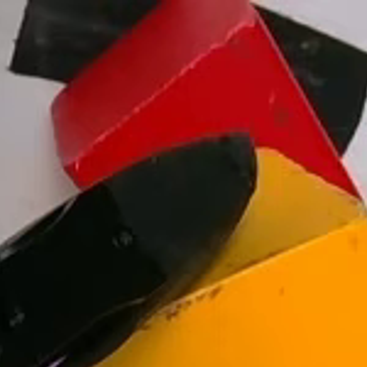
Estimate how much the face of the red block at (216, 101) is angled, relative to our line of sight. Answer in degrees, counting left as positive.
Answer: -11
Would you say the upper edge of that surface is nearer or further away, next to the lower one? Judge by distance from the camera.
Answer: Nearer
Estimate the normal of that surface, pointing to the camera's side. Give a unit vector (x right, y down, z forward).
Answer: (0.16, 0.30, -0.94)
